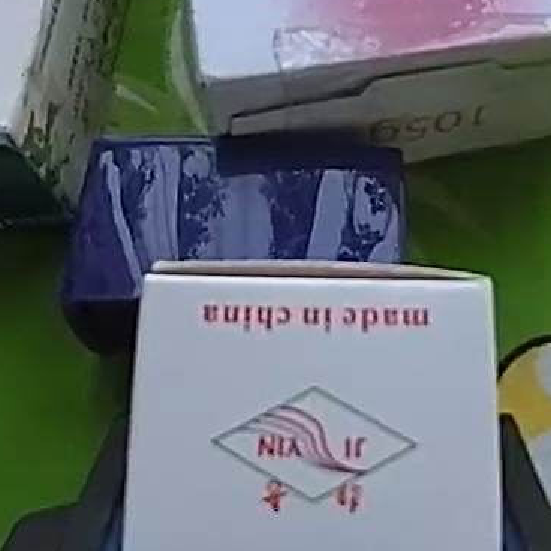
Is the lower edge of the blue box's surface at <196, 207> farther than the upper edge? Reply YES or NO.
NO
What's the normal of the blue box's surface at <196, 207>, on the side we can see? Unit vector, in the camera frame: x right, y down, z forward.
[-0.06, -0.41, -0.91]
